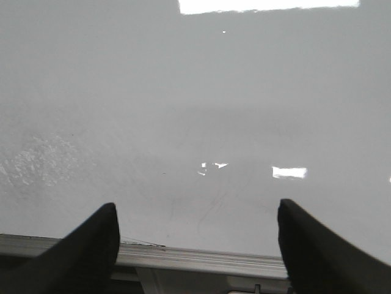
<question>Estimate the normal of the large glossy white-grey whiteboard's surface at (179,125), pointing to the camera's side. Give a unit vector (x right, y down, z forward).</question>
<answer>[-0.17, 0.03, -0.99]</answer>
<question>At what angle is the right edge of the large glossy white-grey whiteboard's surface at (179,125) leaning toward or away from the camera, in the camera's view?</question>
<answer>Toward by 13 degrees</answer>
